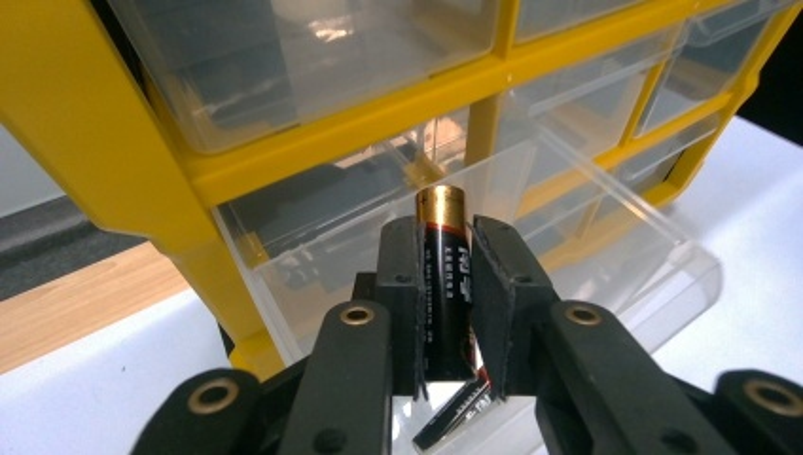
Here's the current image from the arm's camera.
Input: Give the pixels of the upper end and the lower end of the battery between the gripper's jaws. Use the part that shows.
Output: <445, 186> and <449, 380>
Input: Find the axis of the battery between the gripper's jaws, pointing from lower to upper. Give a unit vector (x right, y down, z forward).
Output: [0.02, -0.94, 0.35]
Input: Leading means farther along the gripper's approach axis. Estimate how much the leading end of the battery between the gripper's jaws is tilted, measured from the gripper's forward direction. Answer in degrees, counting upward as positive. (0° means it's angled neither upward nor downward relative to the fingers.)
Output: 52
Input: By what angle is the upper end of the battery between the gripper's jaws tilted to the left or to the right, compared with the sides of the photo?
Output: 1° left
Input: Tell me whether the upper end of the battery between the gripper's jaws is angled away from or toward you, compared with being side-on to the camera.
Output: away
